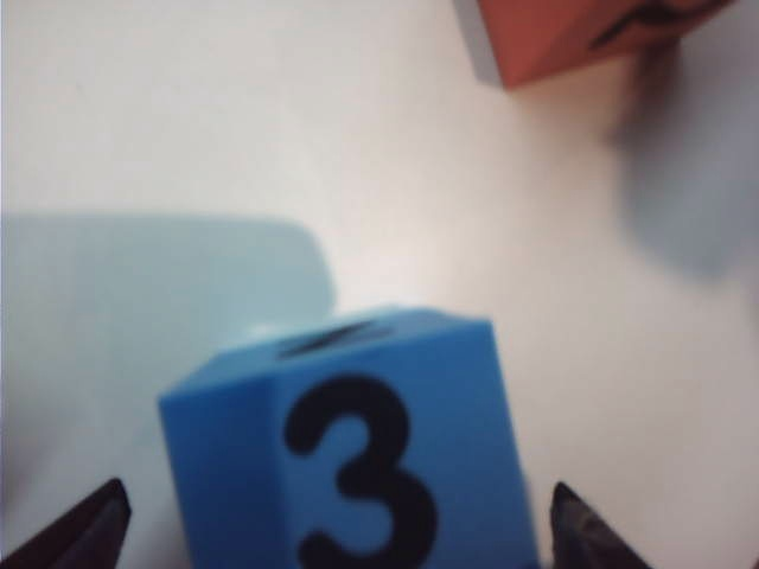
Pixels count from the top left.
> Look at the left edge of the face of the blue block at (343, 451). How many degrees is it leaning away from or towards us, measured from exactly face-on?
4 deg towards
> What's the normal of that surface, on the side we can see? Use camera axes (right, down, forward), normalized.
[0.13, 0.00, -0.99]
